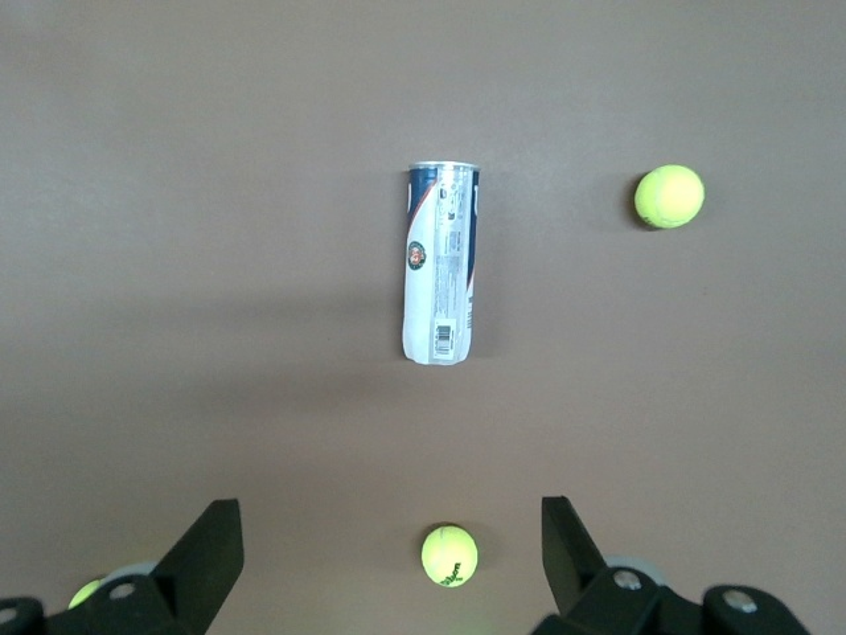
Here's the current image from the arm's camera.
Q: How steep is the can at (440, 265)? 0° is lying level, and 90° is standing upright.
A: 3°.
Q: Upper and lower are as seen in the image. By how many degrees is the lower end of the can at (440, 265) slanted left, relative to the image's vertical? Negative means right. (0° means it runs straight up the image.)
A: 3
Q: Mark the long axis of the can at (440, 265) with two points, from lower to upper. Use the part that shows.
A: (434, 364) and (446, 162)
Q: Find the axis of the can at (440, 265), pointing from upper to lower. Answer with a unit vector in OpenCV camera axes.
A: x=-0.05, y=0.97, z=0.23
